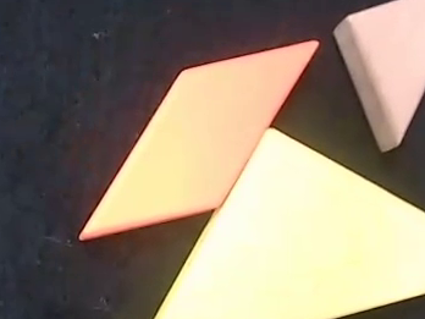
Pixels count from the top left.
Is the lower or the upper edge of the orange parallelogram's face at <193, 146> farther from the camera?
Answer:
upper
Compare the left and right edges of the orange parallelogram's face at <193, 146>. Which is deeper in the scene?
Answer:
right
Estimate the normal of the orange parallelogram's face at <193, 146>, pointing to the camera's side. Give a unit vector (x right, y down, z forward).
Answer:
x=0.30, y=-0.26, z=-0.92
